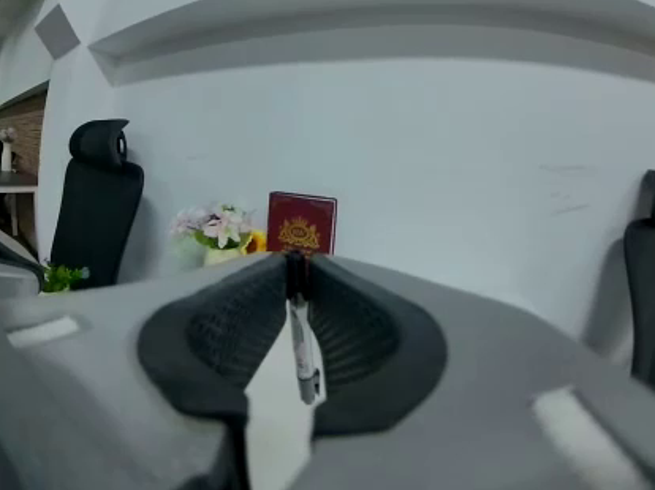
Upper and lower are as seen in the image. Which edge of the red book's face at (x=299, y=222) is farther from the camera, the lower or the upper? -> The lower edge.
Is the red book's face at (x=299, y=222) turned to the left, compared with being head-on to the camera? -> Yes.
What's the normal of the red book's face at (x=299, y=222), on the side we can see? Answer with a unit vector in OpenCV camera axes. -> x=-0.28, y=0.30, z=-0.91
